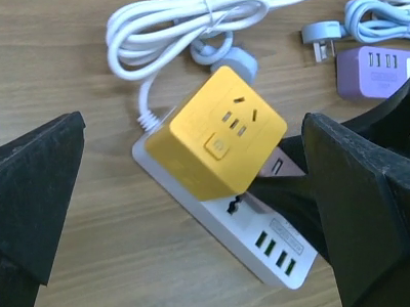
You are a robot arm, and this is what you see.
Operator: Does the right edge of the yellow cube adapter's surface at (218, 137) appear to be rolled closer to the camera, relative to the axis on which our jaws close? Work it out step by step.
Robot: Normal (right, down, forward): x=0.38, y=-0.15, z=-0.91
Line between the fingertips: x=1.00, y=-0.01, z=-0.01
Result: No
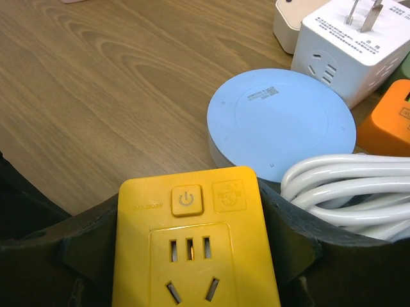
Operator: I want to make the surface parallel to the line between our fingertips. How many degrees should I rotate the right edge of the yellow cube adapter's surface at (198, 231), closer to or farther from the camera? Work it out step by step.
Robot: Normal (right, down, forward): x=-0.09, y=-0.49, z=-0.87
Line between the fingertips: x=1.00, y=-0.01, z=-0.01
Result: Turn it farther from the camera by 4 deg
